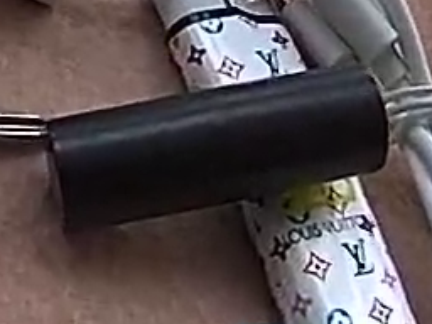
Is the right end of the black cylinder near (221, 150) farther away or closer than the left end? Farther away
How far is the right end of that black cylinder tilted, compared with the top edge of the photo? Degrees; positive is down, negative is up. -11
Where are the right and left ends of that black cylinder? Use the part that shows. (387, 116) and (53, 183)
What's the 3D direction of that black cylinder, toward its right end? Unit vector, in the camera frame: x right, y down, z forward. x=0.94, y=-0.18, z=0.29
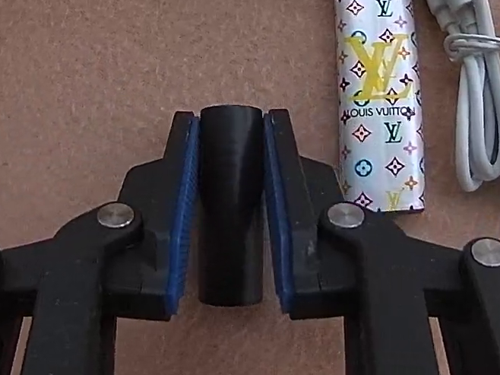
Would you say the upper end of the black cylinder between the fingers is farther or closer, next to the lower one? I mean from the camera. Closer
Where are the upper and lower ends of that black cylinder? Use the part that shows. (232, 105) and (229, 306)
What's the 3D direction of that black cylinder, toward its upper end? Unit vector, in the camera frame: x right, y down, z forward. x=0.01, y=-0.99, z=-0.11
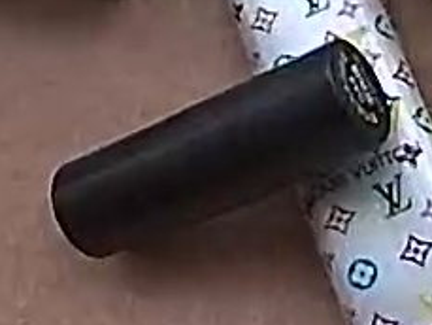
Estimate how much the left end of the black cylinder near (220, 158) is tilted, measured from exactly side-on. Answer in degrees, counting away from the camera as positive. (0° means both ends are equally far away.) 27
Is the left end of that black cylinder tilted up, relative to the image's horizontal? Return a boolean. False
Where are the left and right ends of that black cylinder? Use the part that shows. (55, 224) and (382, 86)
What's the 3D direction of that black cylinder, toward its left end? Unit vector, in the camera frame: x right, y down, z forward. x=-0.82, y=0.35, z=0.45
